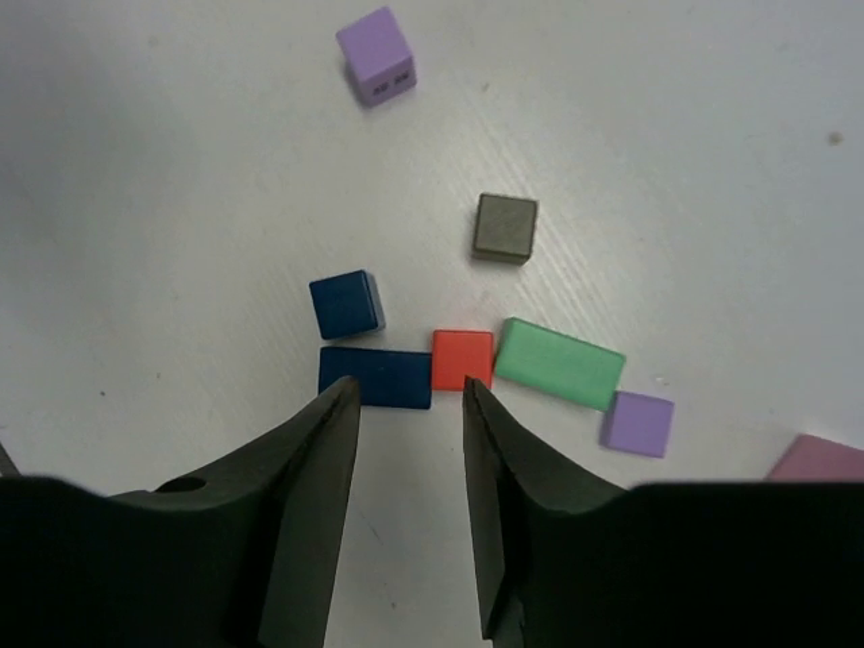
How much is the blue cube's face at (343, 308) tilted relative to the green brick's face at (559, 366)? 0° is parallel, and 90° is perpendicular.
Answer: 2 degrees
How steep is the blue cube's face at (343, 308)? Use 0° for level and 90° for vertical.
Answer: 1 degree
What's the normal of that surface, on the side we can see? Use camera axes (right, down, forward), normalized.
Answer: x=-0.06, y=0.02, z=-1.00
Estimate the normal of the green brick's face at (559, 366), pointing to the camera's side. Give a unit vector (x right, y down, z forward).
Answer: x=-0.06, y=-0.01, z=-1.00
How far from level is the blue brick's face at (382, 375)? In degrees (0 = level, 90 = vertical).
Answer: 1 degree
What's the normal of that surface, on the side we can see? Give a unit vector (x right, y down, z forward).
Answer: x=-0.07, y=0.01, z=-1.00
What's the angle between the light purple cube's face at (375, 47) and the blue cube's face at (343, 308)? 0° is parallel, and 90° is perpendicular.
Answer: 3 degrees
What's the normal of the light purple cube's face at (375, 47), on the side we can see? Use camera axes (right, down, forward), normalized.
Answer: x=-0.05, y=-0.02, z=-1.00
